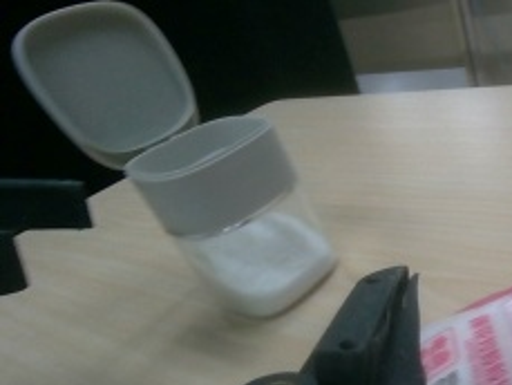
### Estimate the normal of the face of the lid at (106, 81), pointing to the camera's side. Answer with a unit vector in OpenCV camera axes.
(0.56, 0.06, -0.82)

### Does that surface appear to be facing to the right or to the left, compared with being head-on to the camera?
To the right

